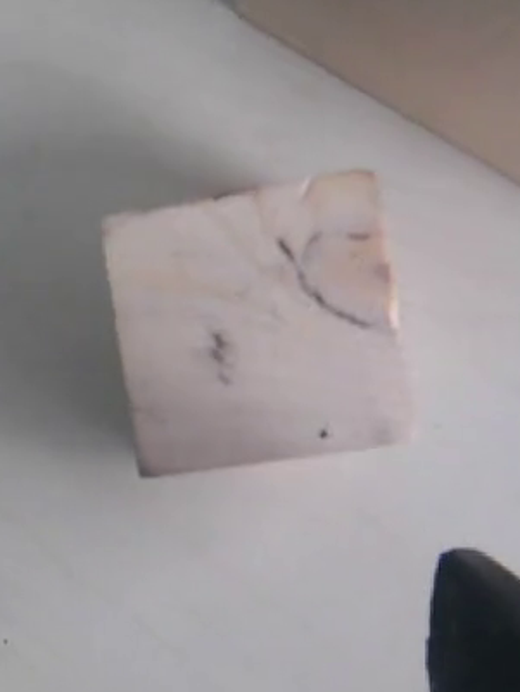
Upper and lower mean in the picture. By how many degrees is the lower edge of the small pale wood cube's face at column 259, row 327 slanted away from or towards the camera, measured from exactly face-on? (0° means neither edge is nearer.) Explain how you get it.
Normal (right, down, forward): [0.01, -0.05, -1.00]
Result: Towards by 4°.
